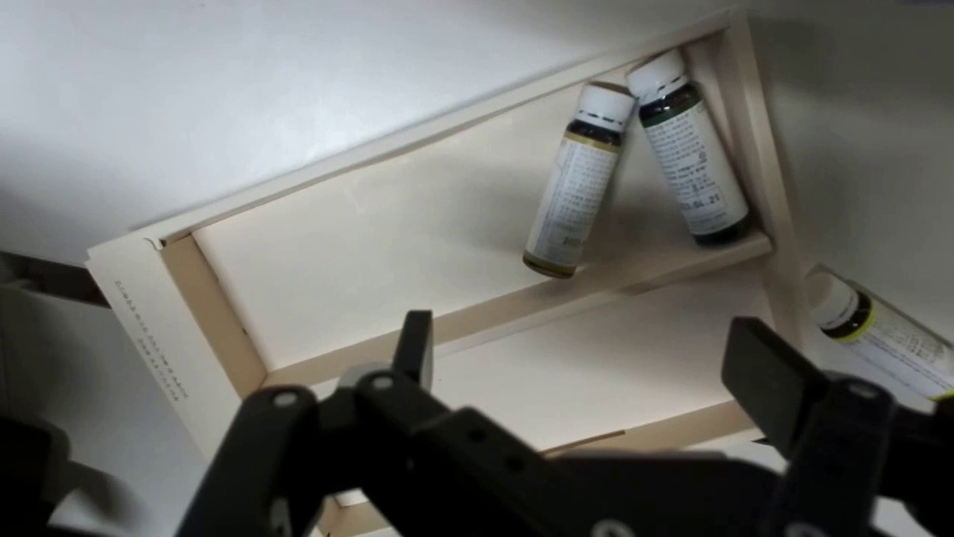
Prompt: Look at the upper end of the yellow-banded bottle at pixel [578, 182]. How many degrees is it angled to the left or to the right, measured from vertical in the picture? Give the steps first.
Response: Ends: upper [615, 83]; lower [543, 274]
Result: 21 degrees right

